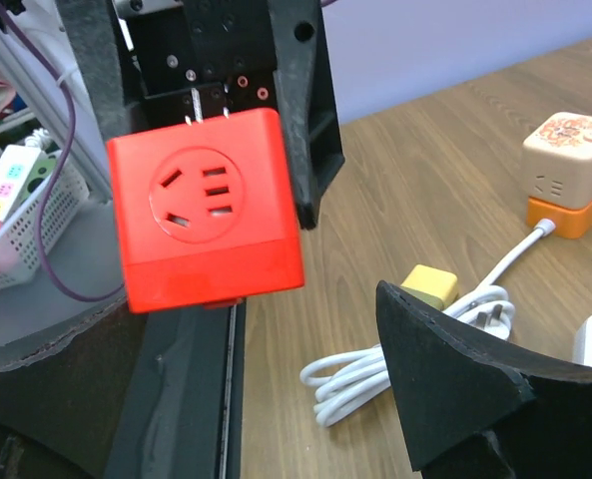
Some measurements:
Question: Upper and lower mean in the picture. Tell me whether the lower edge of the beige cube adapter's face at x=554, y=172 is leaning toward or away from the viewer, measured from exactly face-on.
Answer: Away from the viewer.

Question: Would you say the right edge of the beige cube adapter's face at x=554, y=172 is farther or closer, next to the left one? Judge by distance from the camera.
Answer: Closer.

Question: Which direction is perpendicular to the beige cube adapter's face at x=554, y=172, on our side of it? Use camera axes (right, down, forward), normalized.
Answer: (-0.74, 0.58, -0.34)

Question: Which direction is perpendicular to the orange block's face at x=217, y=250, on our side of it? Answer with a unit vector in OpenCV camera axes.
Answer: (-0.07, -0.07, -1.00)

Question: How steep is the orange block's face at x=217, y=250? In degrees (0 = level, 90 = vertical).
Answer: 46 deg.

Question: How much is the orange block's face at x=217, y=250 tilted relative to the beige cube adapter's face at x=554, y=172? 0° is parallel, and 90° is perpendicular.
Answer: 69 deg.

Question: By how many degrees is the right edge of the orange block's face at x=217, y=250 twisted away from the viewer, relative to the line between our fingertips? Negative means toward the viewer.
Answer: -7

